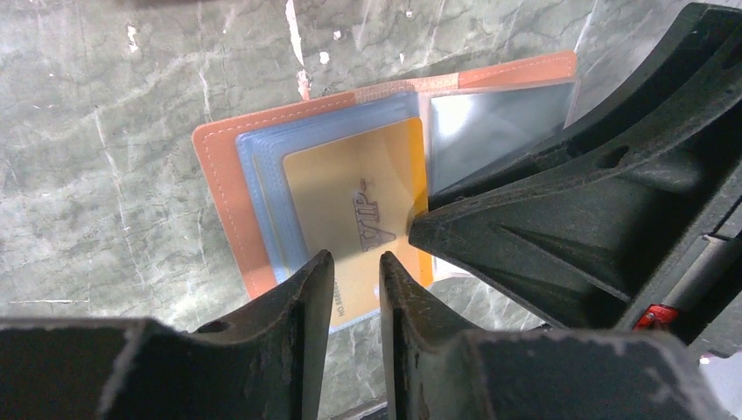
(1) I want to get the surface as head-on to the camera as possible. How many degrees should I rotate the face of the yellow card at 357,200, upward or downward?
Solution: Turn it 23 deg up
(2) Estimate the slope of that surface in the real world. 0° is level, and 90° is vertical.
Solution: 8 deg
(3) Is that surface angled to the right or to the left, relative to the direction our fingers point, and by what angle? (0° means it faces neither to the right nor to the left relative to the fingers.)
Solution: 17 deg right
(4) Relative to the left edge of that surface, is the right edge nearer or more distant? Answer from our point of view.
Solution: More distant
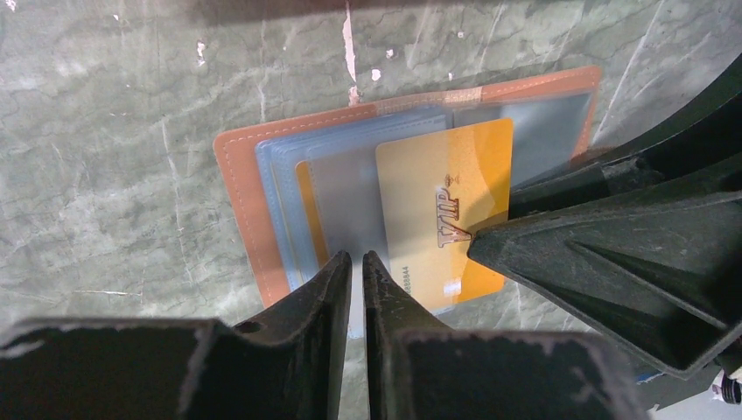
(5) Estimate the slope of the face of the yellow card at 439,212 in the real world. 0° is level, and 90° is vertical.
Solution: 9 deg
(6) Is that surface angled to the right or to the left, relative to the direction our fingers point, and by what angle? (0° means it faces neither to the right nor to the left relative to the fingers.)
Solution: 10 deg right
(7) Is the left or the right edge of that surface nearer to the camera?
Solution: Left
